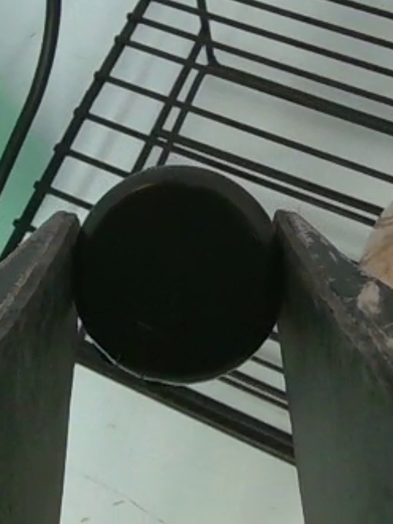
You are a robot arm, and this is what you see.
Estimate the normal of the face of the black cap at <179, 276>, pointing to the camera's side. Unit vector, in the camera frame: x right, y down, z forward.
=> x=-0.03, y=0.06, z=-1.00
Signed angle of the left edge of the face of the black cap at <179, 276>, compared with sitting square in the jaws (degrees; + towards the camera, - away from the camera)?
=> -3
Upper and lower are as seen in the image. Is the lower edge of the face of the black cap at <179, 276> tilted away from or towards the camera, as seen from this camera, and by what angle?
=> 5° away from the camera.
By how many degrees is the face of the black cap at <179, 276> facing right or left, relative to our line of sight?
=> 3° left.
